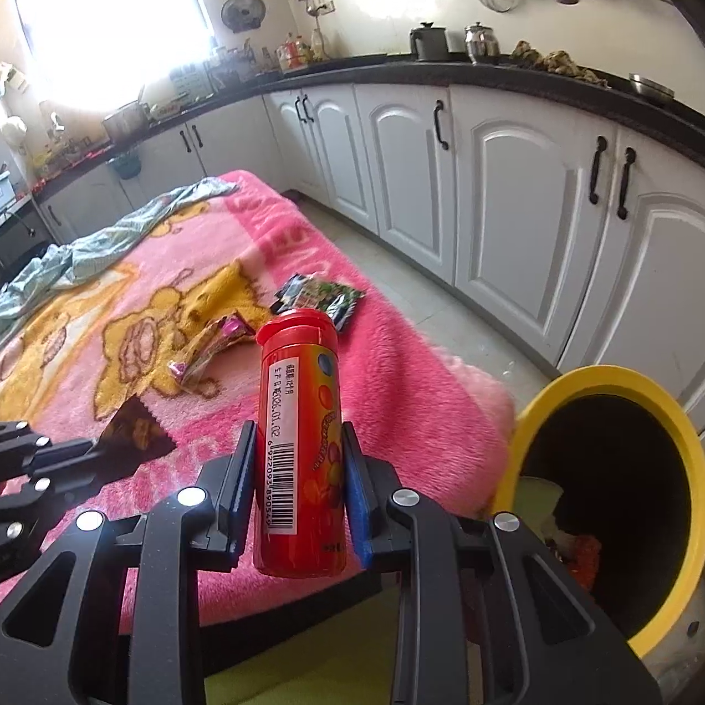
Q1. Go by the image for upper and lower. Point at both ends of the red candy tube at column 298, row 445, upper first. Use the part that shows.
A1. column 295, row 309 and column 301, row 579

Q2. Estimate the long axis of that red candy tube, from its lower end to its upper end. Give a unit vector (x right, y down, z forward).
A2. x=-0.09, y=-0.88, z=0.46

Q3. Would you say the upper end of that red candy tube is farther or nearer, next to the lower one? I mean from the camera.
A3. farther

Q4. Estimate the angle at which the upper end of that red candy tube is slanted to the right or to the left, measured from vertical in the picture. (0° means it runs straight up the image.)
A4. 1° left

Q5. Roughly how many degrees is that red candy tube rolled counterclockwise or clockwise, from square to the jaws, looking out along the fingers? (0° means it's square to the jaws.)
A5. 2° CCW

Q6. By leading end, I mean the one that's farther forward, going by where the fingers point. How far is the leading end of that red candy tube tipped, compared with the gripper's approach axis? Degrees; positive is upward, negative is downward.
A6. 47

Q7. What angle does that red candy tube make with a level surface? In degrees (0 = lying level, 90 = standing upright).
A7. 14°

